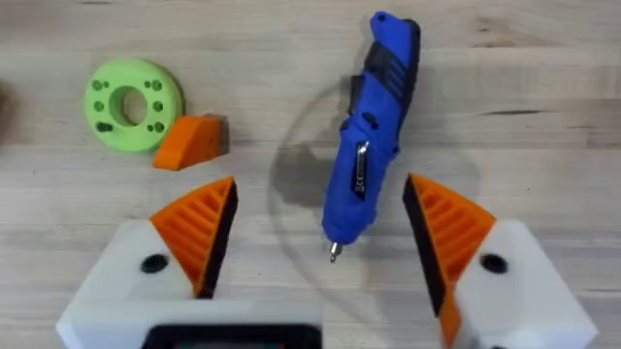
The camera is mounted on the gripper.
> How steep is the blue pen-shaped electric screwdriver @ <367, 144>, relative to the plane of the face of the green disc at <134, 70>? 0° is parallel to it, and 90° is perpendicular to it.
3°
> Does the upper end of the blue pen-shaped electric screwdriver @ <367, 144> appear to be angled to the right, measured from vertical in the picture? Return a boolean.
true
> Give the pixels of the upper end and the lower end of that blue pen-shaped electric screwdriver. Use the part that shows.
<404, 16> and <333, 262>
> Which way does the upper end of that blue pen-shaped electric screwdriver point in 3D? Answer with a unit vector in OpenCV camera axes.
x=0.26, y=-0.96, z=-0.13
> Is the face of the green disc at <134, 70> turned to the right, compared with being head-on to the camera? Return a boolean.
false
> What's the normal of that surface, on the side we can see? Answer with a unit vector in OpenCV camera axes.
x=-0.08, y=0.17, z=-0.98
